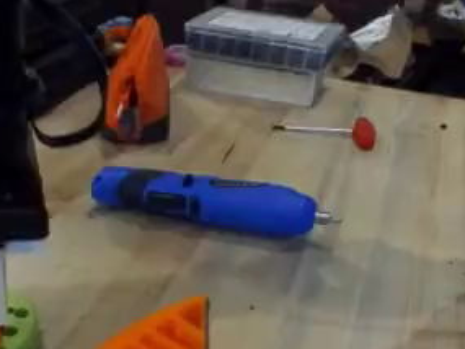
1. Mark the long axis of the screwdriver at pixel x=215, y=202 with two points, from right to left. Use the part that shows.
x=337, y=224 and x=92, y=179
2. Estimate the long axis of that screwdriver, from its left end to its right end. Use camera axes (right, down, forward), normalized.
[0.97, 0.17, -0.18]
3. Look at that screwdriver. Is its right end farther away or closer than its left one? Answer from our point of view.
Closer.
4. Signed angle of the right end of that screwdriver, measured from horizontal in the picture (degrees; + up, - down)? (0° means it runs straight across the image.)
-10
